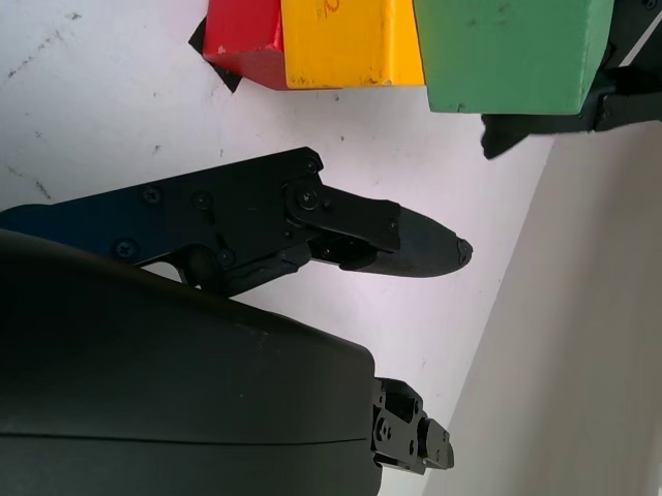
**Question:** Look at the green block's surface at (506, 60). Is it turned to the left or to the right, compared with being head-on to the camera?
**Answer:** Left.

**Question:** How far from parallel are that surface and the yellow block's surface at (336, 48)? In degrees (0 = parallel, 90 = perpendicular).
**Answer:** 20°.

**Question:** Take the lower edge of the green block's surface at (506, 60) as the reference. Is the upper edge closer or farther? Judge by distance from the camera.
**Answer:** Closer.

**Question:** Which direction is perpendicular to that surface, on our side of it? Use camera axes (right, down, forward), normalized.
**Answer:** x=-0.53, y=0.63, z=-0.57

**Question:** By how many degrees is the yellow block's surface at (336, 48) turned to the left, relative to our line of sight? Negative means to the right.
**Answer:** 40

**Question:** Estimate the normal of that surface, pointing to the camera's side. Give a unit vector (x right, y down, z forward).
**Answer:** x=-0.65, y=0.32, z=-0.69

